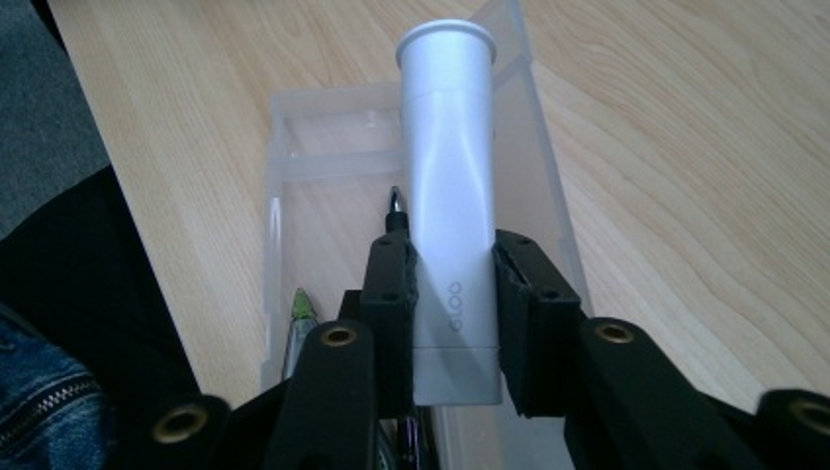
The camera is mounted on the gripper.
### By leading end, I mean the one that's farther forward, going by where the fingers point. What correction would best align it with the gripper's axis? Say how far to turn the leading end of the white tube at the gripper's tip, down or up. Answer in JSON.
{"turn": "down", "degrees": 64}

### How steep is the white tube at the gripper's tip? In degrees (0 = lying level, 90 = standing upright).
13°

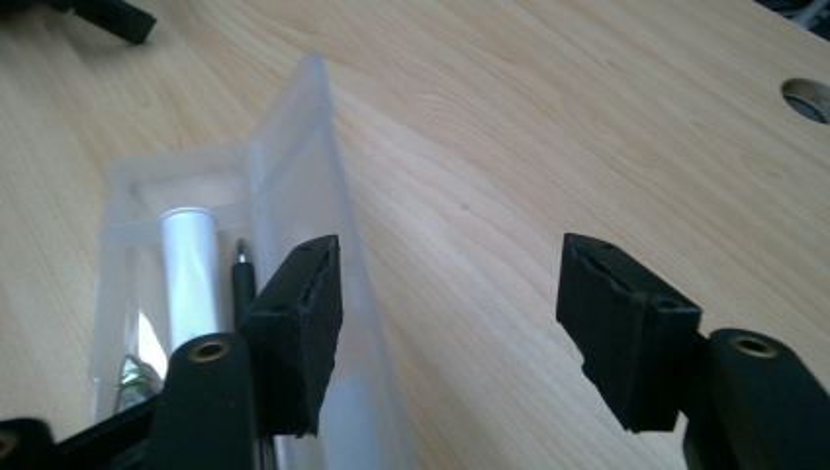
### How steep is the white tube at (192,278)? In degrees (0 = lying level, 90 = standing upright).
3°

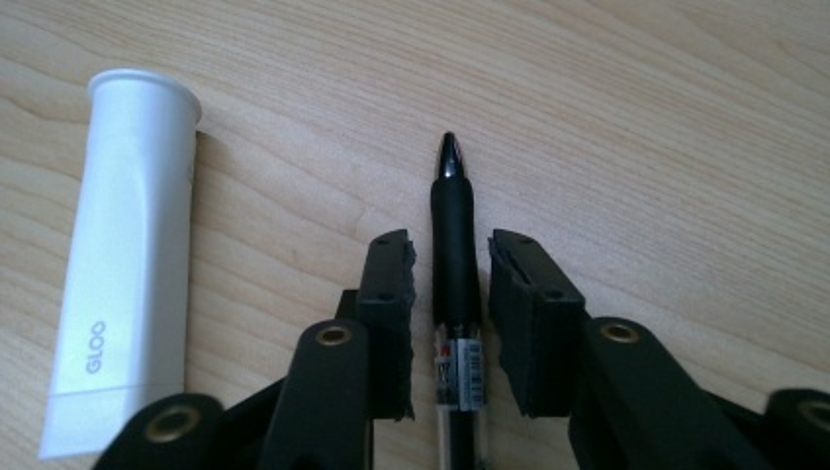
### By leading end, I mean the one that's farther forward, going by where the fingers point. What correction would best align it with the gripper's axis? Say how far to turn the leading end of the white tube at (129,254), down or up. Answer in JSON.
{"turn": "down", "degrees": 53}

